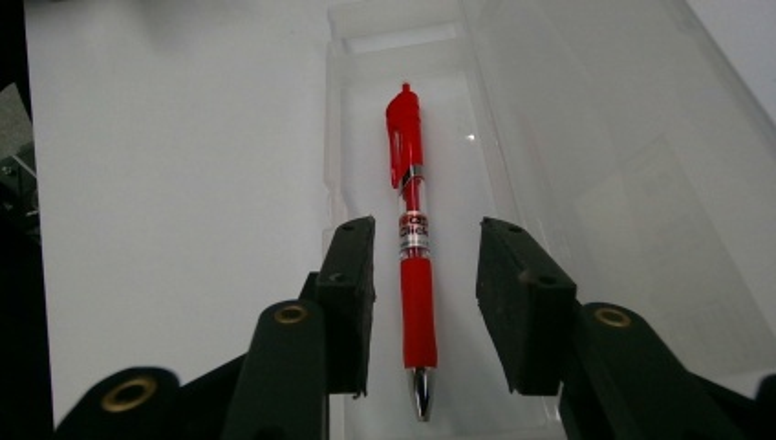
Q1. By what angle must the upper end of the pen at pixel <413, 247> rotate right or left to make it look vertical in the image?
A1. Turn it 4° right.

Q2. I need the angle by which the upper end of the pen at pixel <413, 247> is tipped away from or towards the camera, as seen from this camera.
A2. 30° away from the camera.

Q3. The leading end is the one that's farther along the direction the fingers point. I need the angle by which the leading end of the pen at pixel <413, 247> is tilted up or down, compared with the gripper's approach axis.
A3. 43° up.

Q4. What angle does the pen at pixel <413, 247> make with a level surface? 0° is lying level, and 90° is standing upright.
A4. 0°.

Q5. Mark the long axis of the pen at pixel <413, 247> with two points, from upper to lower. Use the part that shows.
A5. <401, 83> and <425, 420>

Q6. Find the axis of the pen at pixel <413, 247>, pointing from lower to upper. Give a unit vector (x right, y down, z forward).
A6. x=-0.03, y=-0.87, z=0.49

